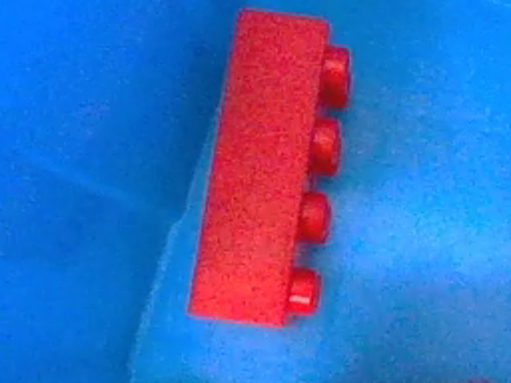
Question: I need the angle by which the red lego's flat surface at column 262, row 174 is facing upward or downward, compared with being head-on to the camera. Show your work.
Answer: Normal (right, down, forward): x=-0.13, y=-0.15, z=-0.98
Result: Upward by 10°.

